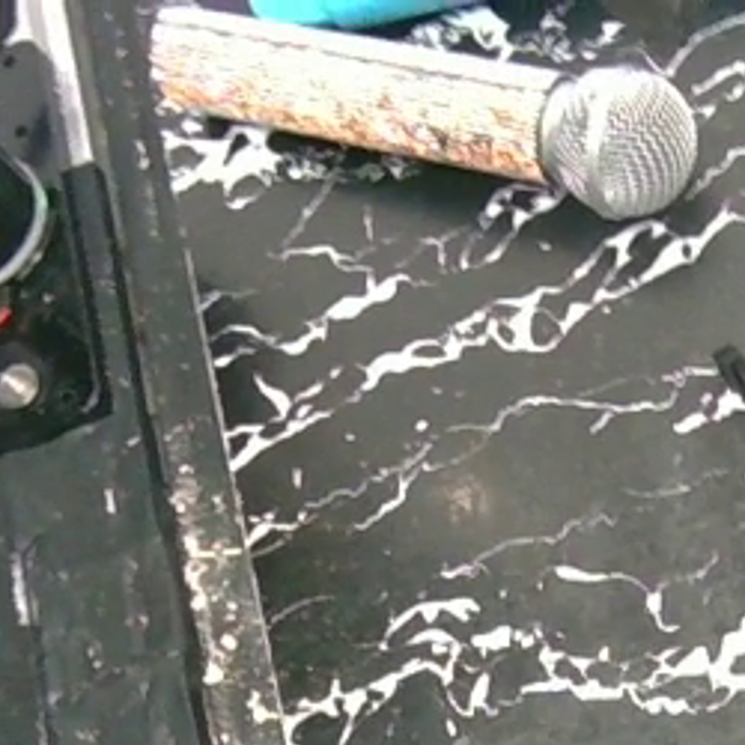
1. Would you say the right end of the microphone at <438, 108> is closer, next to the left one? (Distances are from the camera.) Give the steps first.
Ends: right <698, 157>; left <153, 56>
Axis, left to right (right, down, forward): [0.79, 0.20, -0.59]
Result: Yes.
